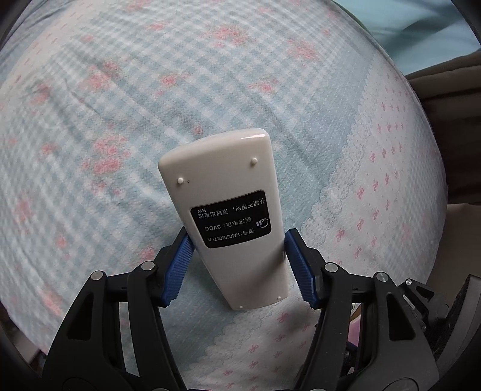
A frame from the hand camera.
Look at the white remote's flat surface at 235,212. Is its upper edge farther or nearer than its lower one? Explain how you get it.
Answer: Normal (right, down, forward): x=0.13, y=0.46, z=-0.88
Result: nearer
